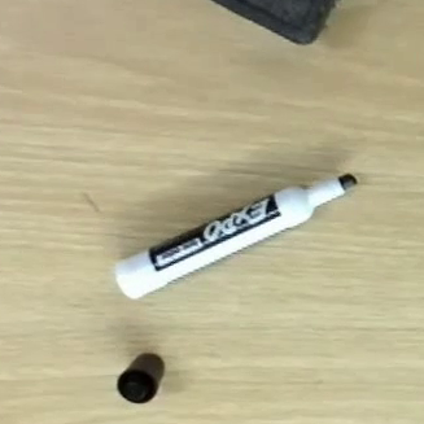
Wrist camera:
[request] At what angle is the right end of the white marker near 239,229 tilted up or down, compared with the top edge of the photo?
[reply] 24° up
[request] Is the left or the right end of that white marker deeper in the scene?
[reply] left
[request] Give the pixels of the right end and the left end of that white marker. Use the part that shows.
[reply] 355,178 and 117,284
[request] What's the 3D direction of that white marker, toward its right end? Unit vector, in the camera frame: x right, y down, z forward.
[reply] [0.88, -0.42, -0.22]
